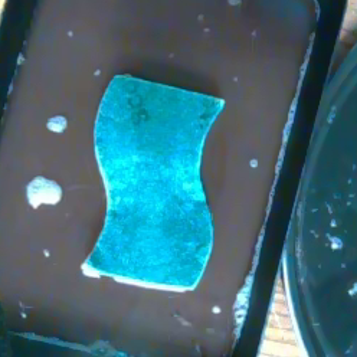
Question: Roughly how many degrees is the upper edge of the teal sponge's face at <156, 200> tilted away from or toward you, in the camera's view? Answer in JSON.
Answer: {"direction": "toward", "degrees": 10}

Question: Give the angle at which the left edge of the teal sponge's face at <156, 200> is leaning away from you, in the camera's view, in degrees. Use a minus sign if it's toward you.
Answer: 2

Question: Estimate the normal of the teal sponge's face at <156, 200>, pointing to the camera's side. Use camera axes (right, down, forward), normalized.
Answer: [0.01, 0.12, -0.99]

